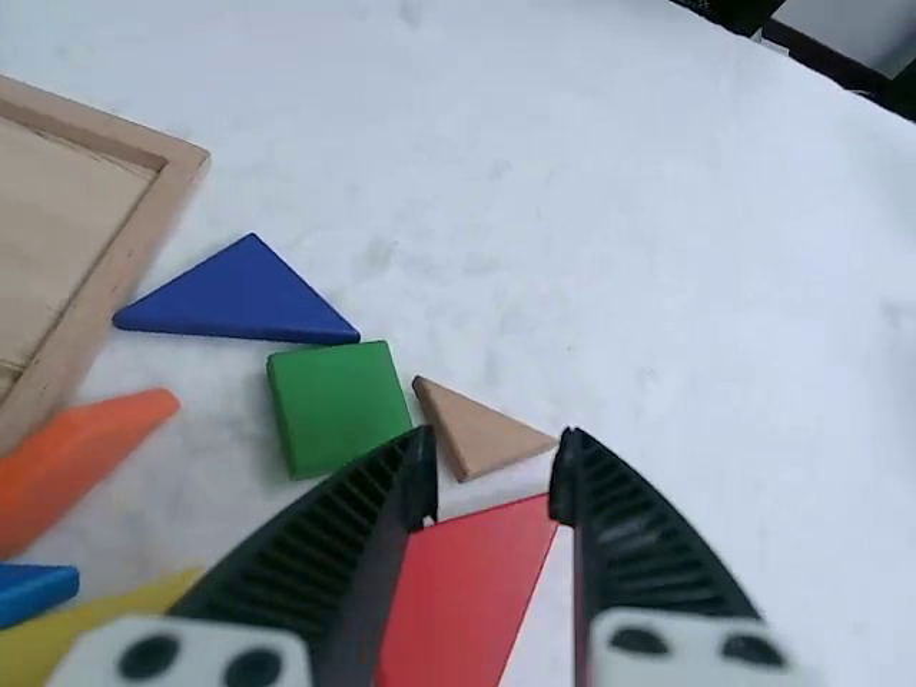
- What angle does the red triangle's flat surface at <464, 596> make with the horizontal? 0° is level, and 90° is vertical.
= 3°
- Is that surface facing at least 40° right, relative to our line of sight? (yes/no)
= no
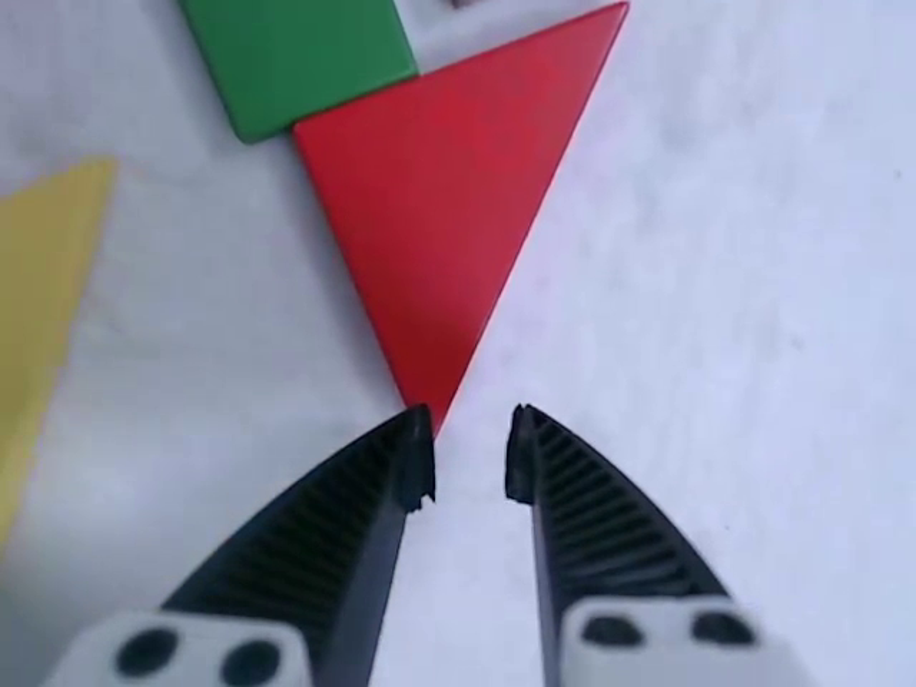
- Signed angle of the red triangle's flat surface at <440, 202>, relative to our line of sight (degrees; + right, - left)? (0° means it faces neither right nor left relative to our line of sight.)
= 4
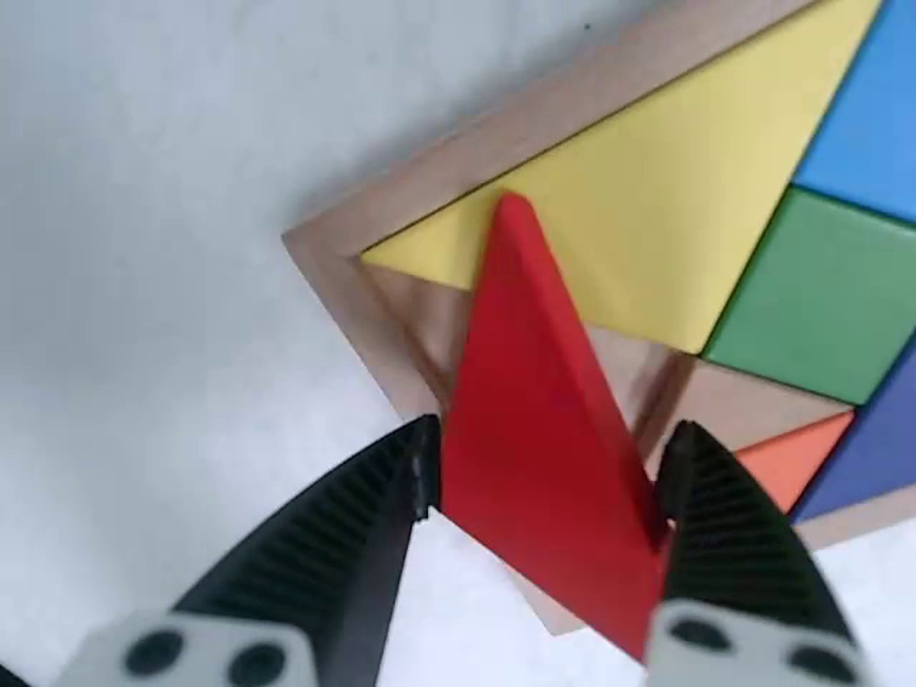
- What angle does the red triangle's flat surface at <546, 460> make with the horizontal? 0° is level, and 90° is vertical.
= 37°
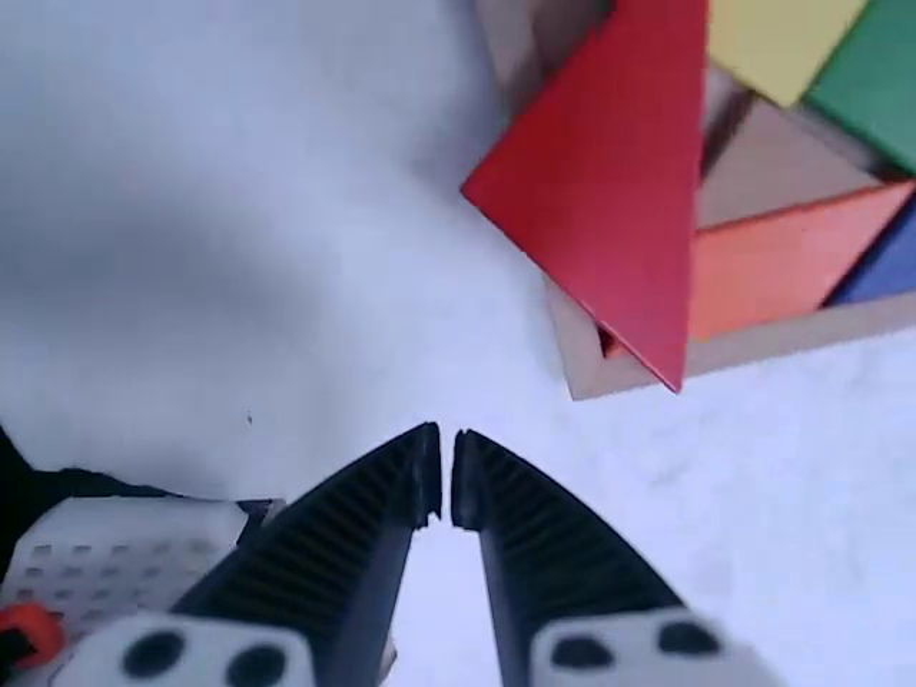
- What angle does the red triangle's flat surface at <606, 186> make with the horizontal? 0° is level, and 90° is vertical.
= 2°
